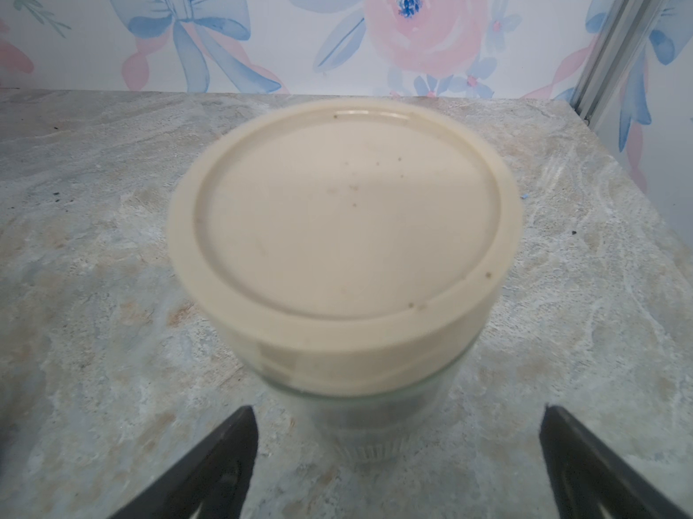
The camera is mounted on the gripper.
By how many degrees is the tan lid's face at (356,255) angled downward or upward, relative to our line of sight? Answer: 39 degrees upward
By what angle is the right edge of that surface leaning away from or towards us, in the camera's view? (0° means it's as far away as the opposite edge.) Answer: 7 degrees towards us
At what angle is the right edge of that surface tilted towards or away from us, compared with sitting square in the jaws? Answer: 2 degrees away from us
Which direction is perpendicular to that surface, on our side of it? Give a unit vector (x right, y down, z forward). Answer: x=-0.12, y=-0.61, z=-0.78
